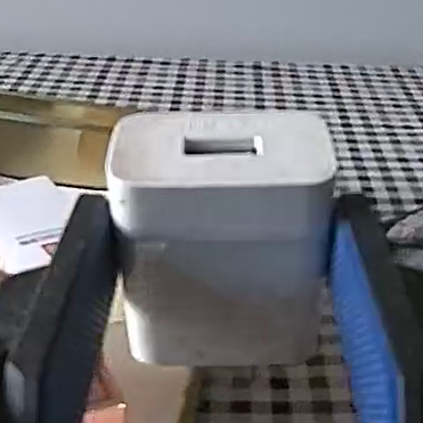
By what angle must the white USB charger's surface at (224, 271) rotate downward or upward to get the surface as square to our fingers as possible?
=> turn it 13 degrees upward
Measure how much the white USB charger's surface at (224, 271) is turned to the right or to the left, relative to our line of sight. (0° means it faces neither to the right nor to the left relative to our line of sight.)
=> 1 degree to the right
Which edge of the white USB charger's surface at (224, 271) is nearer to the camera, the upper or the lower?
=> the upper edge
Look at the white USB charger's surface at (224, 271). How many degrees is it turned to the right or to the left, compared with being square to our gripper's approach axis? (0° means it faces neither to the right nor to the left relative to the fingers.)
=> 0 degrees
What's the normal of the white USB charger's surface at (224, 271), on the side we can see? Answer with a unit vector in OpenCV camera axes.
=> x=0.00, y=0.67, z=-0.74
